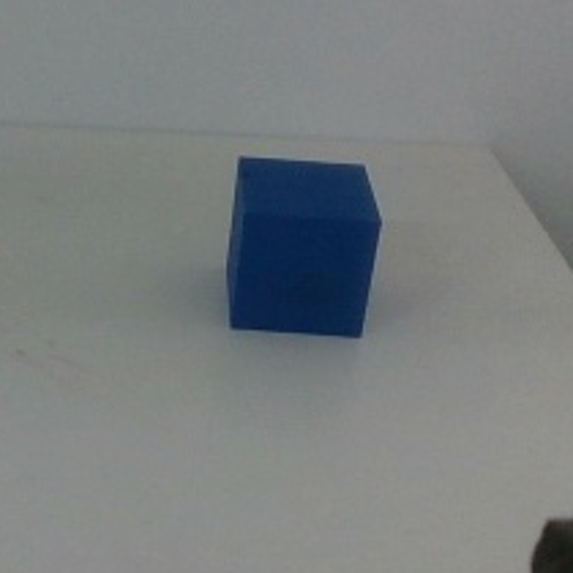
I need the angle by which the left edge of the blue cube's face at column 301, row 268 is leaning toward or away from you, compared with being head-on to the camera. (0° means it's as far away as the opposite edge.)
3 deg toward me
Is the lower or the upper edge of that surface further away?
the lower edge
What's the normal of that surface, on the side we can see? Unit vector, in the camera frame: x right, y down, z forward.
[0.04, 0.49, -0.87]
